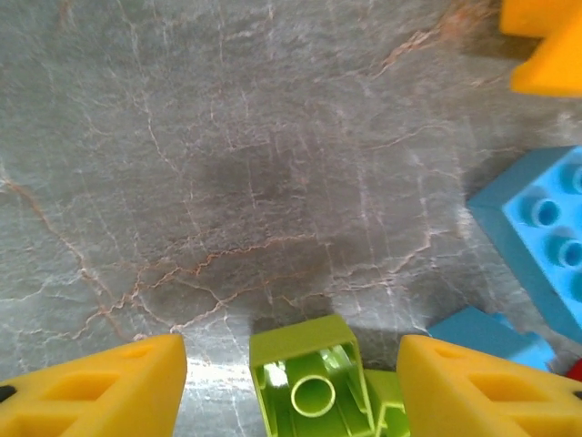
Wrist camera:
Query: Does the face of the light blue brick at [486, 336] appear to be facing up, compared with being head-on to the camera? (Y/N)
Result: Y
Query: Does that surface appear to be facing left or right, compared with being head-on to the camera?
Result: Left
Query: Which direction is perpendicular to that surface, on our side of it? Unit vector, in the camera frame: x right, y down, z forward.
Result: [-0.46, -0.87, -0.15]
